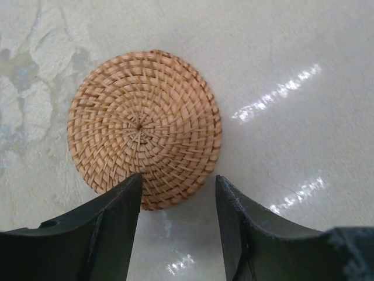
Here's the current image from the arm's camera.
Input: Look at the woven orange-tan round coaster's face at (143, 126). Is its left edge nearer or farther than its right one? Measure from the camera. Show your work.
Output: Normal (right, down, forward): x=-0.14, y=0.07, z=-0.99
Result: Farther.
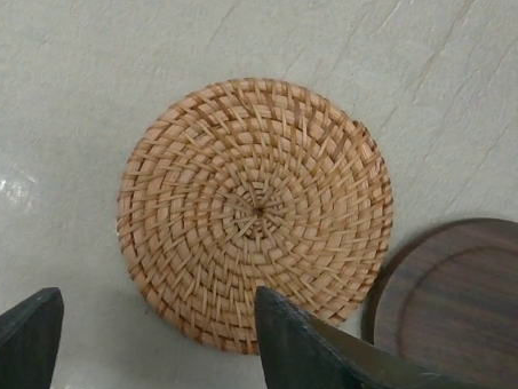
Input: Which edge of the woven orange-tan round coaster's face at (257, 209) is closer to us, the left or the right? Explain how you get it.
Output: Normal (right, down, forward): x=0.19, y=-0.10, z=-0.98
Result: The left edge.
